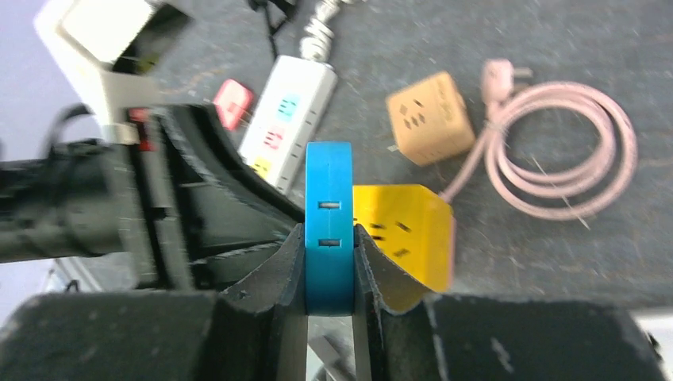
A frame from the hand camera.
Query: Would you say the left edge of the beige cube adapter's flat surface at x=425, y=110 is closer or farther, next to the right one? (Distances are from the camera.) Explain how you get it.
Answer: Normal (right, down, forward): x=-0.53, y=-0.17, z=-0.83
Result: farther
